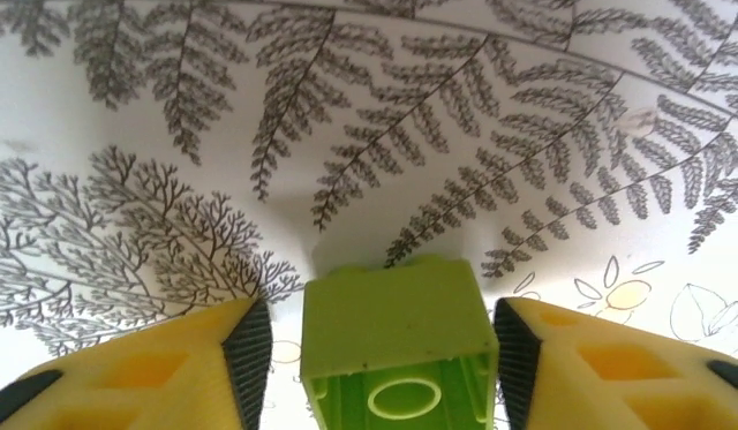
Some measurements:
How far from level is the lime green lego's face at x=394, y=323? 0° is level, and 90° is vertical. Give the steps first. Normal (right, down, forward): (-0.08, -0.75, -0.66)
Up: (0.08, 0.65, -0.76)
Result: 89°
